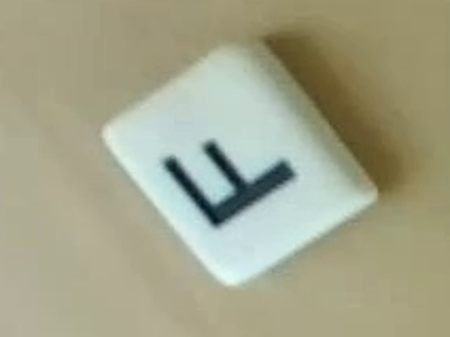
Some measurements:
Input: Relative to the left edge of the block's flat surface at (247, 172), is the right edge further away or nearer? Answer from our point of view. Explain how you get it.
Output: Normal (right, down, forward): [-0.52, 0.20, -0.83]
Result: nearer
